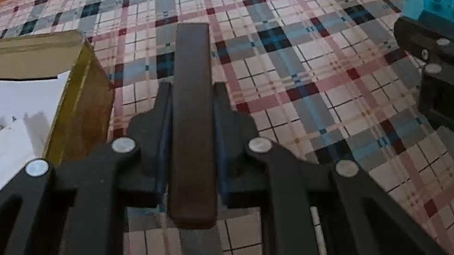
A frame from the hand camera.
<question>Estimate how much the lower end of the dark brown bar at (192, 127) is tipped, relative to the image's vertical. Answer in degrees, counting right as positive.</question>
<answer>1</answer>
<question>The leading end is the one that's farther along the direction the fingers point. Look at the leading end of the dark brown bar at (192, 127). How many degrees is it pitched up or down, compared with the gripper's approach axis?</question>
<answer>24° up.</answer>
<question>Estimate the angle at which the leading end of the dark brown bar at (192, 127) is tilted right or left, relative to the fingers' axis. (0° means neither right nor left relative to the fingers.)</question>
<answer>0°.</answer>
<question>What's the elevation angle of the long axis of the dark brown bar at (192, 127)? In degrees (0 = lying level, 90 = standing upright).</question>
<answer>1°.</answer>
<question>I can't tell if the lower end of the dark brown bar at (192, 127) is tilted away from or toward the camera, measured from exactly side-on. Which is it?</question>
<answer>Toward.</answer>
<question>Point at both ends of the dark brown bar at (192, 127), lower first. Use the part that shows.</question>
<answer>(193, 229) and (191, 23)</answer>
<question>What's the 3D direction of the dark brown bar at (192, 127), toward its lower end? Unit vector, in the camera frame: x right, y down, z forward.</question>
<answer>[0.09, 0.87, -0.48]</answer>
